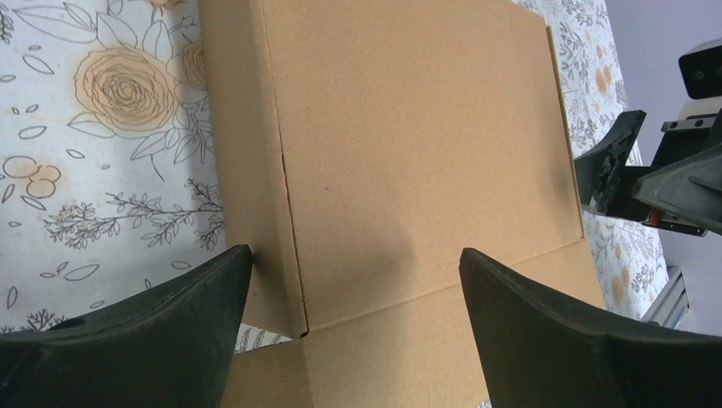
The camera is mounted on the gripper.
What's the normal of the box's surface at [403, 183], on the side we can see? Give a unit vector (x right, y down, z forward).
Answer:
x=0.59, y=-0.17, z=-0.79
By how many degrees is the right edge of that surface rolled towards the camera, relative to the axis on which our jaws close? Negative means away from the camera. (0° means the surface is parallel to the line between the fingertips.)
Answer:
-37
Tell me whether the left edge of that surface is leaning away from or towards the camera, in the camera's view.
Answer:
towards
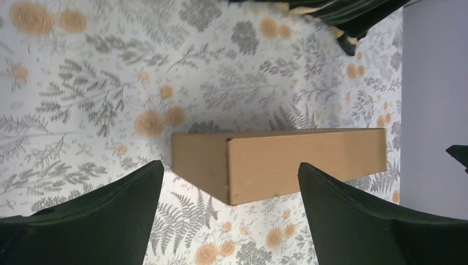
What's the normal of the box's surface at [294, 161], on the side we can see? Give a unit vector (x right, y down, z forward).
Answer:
x=0.49, y=-0.01, z=-0.87
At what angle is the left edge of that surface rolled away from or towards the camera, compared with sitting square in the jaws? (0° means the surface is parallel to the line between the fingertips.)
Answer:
30 deg towards
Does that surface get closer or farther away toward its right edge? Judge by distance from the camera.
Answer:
farther away
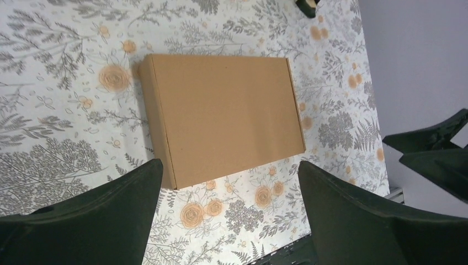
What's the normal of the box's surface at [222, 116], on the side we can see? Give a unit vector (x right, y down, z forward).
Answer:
x=0.53, y=-0.11, z=-0.84
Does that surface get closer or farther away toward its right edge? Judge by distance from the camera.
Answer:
farther away
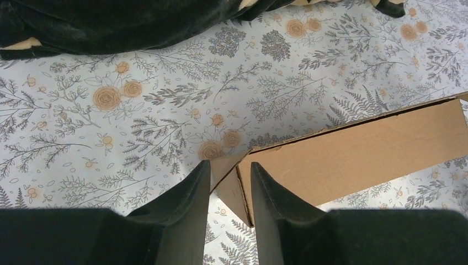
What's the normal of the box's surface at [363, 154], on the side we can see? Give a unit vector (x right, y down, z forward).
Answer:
x=0.21, y=-0.07, z=-0.98
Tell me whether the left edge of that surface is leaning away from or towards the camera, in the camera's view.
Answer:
towards
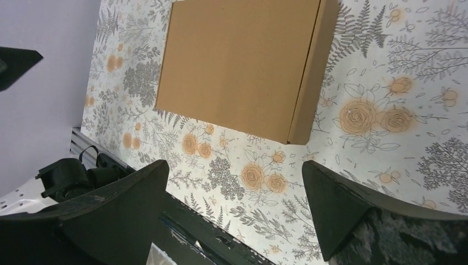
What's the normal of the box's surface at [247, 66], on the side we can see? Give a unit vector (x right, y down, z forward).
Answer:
x=-0.58, y=-0.02, z=-0.82
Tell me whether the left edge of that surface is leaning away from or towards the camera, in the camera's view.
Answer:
away
